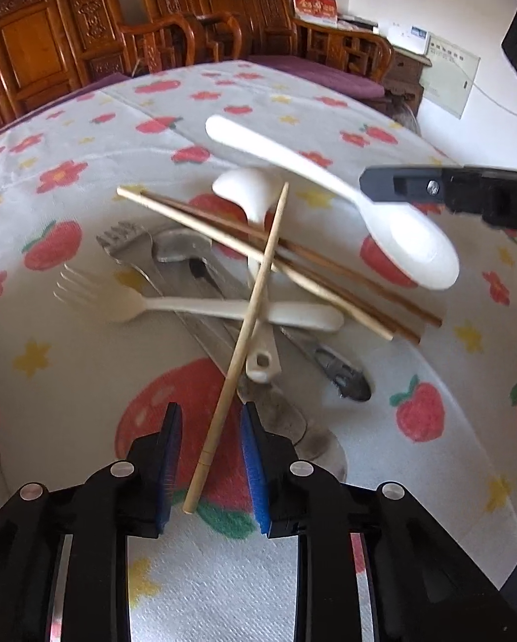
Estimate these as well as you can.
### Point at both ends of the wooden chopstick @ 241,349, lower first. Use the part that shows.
187,513 and 288,183

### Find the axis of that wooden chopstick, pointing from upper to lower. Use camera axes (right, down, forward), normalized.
x=-0.24, y=0.83, z=-0.50

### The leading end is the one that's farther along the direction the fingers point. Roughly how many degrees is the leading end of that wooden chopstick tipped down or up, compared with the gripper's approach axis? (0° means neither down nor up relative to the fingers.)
up by 49°

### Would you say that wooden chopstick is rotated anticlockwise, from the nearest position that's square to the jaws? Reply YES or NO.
NO

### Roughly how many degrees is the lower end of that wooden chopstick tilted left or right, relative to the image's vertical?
left by 17°

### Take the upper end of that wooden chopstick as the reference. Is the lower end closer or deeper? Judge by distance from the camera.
closer

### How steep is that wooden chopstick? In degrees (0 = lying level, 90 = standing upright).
1°

